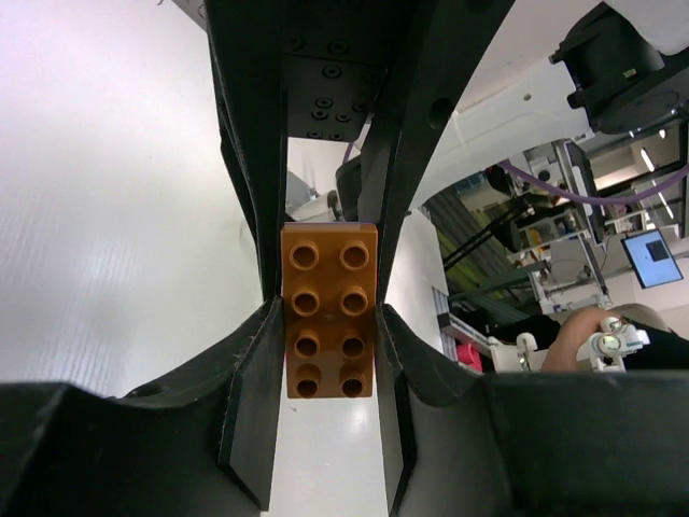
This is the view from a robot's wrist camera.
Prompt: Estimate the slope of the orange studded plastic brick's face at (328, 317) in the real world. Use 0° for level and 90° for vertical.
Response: 67°

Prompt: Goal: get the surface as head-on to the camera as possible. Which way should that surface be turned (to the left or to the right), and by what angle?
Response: turn it 1° left

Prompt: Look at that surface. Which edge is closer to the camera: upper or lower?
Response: upper

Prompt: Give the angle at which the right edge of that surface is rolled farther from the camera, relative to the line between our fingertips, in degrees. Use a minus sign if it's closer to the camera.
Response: 3

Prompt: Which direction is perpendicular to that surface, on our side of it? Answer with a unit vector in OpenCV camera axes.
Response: (0.04, 0.29, -0.96)

